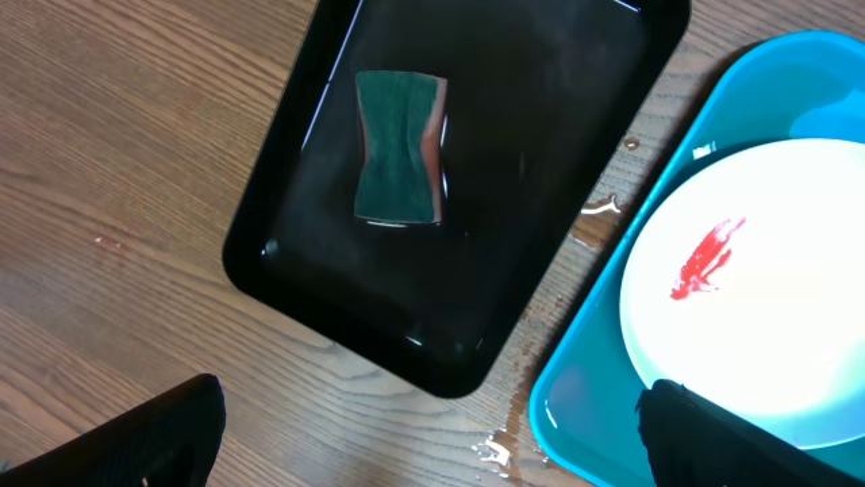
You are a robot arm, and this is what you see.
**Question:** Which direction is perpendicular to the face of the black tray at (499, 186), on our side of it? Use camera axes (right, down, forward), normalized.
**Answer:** x=-0.14, y=0.16, z=-0.98

